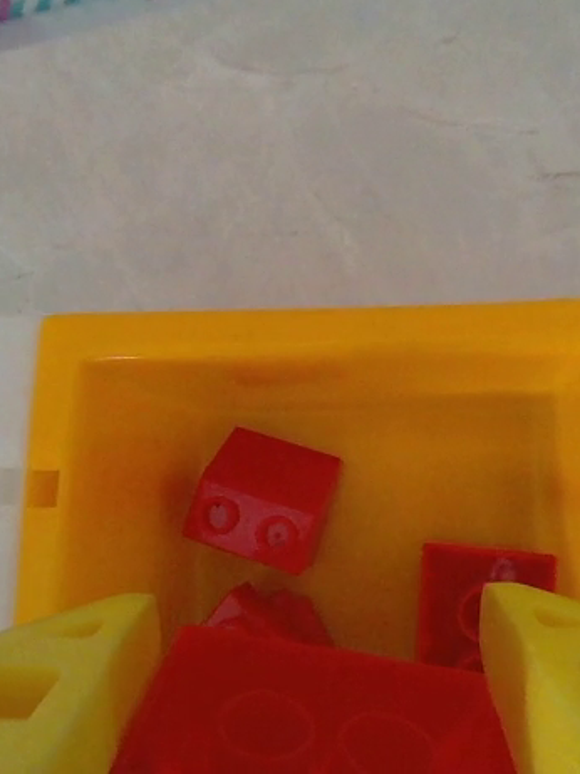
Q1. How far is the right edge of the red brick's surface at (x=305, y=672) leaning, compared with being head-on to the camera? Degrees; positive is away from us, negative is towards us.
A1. 2

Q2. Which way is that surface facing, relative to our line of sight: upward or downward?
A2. Up.

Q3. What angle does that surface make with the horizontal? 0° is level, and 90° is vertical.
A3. 54 deg.

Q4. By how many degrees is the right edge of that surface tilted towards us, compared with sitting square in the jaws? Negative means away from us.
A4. -3

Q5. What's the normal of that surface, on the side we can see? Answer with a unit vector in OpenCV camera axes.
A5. x=0.02, y=-0.89, z=-0.45

